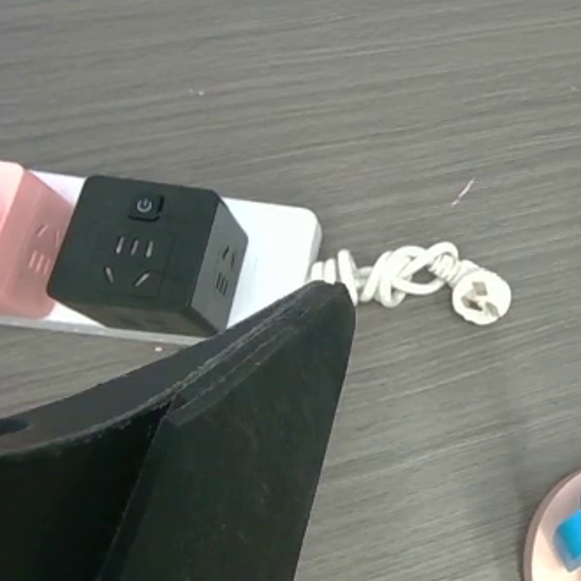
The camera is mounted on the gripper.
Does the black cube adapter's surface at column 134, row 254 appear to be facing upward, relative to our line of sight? Yes.
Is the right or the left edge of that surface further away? Left.
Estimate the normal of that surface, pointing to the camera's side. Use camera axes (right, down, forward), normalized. [-0.14, -0.24, -0.96]
